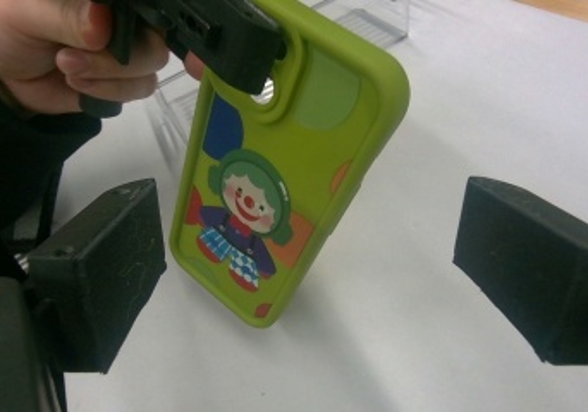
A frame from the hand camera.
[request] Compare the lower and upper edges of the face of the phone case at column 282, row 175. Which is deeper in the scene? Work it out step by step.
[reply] Normal (right, down, forward): [-0.55, 0.39, -0.74]
Result: the lower edge
